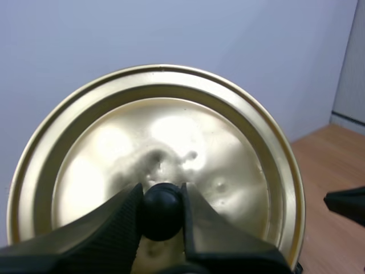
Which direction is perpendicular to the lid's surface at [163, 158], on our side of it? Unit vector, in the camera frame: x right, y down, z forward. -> x=0.07, y=-0.16, z=-0.98
